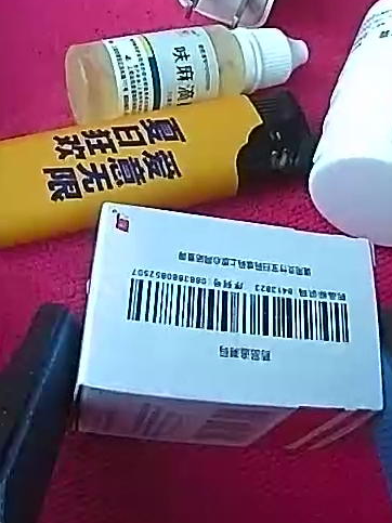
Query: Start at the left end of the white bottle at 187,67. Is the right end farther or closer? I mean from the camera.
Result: Farther.
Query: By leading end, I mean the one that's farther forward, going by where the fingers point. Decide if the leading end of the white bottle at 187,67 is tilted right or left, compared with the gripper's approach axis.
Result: Right.
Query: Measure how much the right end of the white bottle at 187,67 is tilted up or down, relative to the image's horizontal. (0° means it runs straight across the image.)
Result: 8° up.
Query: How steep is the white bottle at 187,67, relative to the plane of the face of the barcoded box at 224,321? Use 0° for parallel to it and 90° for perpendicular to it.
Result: 4°.
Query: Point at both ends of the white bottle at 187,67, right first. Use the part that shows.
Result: 308,51 and 67,85
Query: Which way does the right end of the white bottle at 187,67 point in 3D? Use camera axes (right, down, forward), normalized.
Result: (0.90, -0.24, 0.35)
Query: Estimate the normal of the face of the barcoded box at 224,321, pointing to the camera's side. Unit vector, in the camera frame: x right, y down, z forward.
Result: (0.18, -0.37, -0.91)
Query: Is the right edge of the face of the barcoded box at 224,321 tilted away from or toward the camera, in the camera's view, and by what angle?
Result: 13° away.
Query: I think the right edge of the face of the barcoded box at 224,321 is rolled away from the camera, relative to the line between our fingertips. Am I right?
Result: Yes.
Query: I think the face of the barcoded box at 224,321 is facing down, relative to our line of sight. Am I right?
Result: No.
